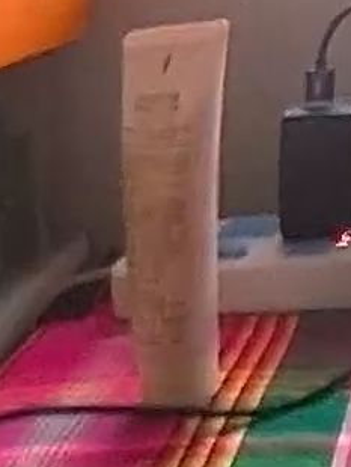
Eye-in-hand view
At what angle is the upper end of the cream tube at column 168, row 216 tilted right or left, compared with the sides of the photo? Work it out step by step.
Ends: upper column 180, row 23; lower column 175, row 411
Result: 1 deg right
